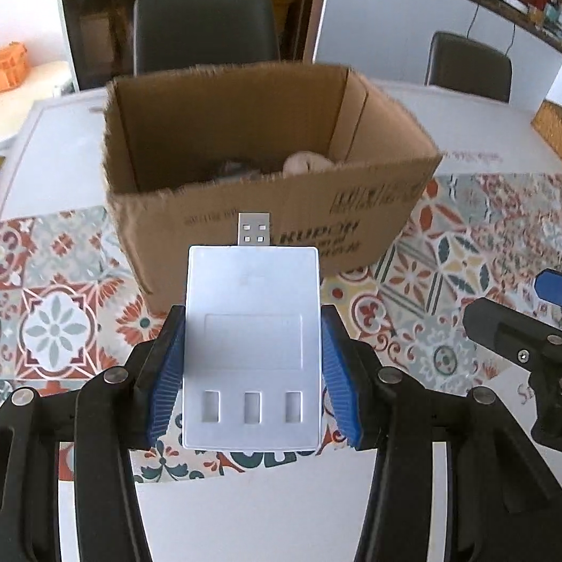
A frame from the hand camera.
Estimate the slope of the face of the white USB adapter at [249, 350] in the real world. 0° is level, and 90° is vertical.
14 degrees.
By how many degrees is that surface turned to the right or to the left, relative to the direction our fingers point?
2 degrees right.
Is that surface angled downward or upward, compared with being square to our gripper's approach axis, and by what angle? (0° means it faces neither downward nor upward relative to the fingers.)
38 degrees up.
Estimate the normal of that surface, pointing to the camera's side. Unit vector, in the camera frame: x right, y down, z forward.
(0.12, -0.25, -0.96)
